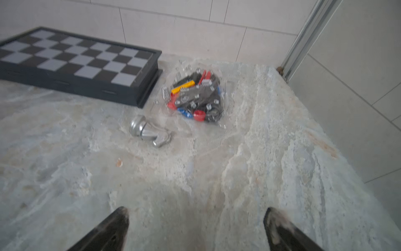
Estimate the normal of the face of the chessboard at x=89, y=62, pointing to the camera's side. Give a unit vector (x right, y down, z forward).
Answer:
[0.16, -0.67, -0.72]
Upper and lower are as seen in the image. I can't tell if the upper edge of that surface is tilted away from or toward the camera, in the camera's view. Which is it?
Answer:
Away
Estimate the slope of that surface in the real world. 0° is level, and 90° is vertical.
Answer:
1°
